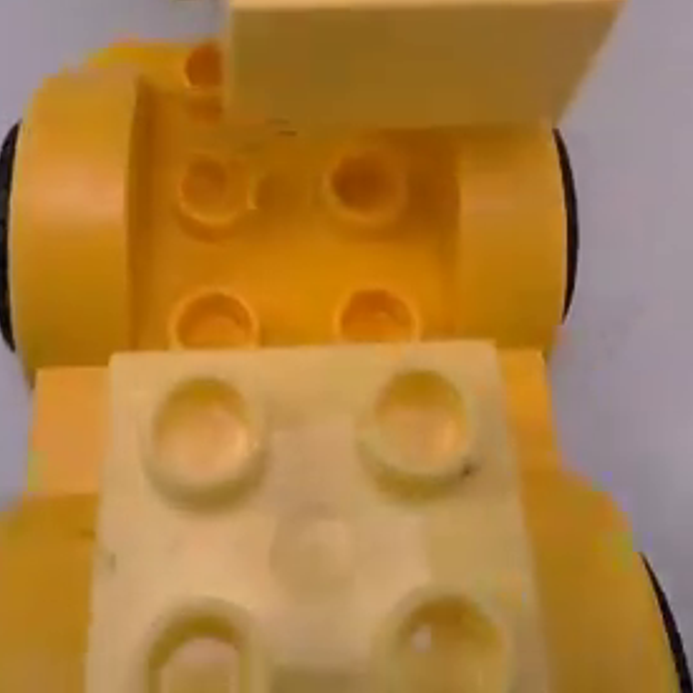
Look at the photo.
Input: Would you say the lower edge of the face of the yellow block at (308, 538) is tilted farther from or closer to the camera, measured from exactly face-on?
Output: Closer to the camera
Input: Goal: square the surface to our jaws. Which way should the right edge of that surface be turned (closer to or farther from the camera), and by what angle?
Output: Turn it 2° closer to the camera
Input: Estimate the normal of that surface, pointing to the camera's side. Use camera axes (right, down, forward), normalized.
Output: [0.01, -0.38, -0.92]
